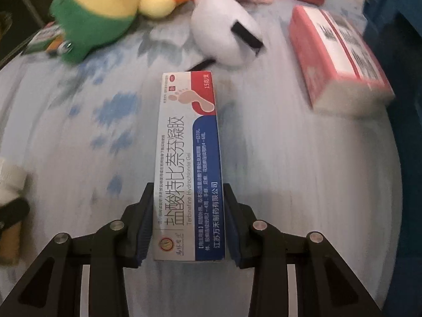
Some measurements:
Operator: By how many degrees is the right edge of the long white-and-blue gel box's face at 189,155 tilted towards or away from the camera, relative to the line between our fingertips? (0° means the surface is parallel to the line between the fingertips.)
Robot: 5° towards the camera
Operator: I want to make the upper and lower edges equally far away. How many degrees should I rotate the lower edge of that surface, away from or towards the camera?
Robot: Turn it 20° away from the camera
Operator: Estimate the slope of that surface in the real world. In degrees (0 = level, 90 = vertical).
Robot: 2°
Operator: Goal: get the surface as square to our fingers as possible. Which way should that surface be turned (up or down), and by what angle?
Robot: Turn it 40° down
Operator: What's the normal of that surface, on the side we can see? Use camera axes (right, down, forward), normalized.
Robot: [0.02, -0.33, -0.94]
